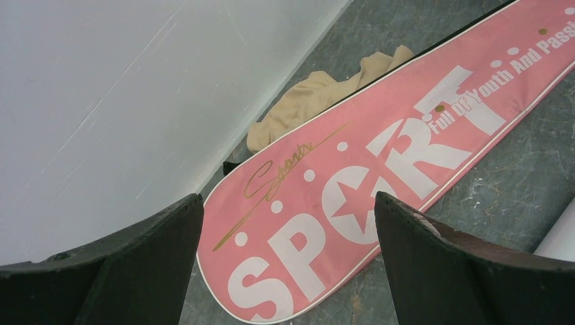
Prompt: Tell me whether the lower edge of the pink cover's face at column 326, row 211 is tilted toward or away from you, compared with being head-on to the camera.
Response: toward me

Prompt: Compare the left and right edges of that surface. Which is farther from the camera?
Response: the left edge

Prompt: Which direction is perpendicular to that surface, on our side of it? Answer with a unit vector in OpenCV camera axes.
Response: x=-0.39, y=-0.31, z=-0.86

